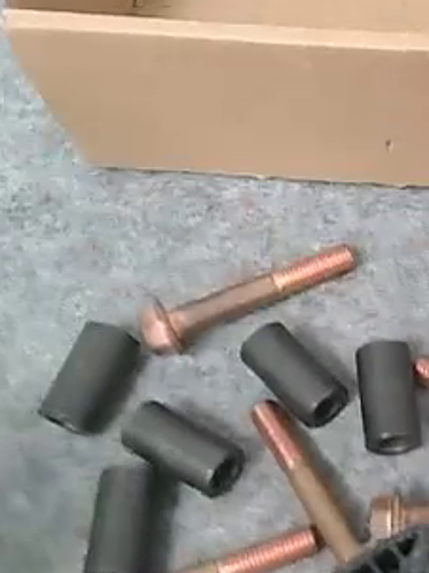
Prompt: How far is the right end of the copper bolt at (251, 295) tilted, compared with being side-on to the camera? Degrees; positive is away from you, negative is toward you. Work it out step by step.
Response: Ends: right (354, 252); left (143, 340)
Axis, left to right (right, down, forward): [0.91, -0.41, 0.06]
Result: 5

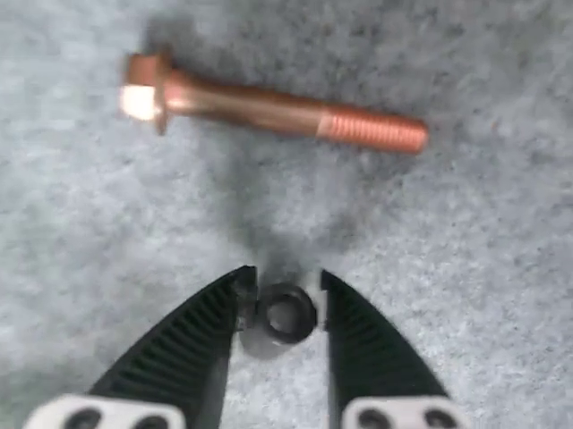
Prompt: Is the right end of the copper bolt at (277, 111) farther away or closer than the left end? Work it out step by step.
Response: Ends: right (428, 140); left (120, 81)
Axis, left to right (right, down, forward): [0.96, 0.13, 0.24]
Result: Farther away.

